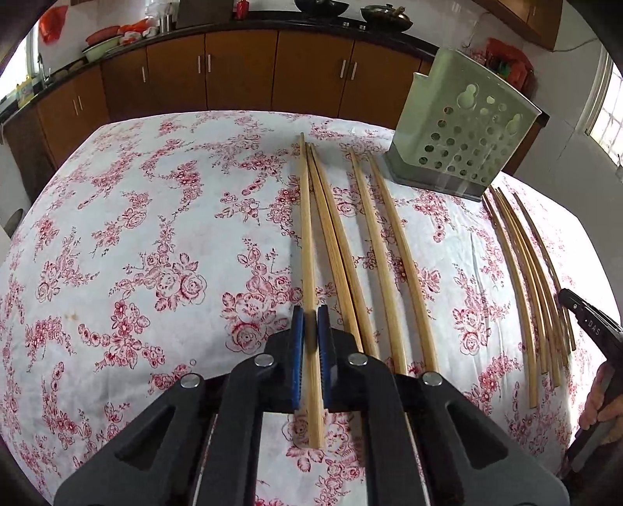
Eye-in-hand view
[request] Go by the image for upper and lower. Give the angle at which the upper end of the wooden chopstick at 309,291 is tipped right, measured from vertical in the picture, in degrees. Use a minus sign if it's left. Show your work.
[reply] Ends: upper 302,133; lower 317,448
Result: -3
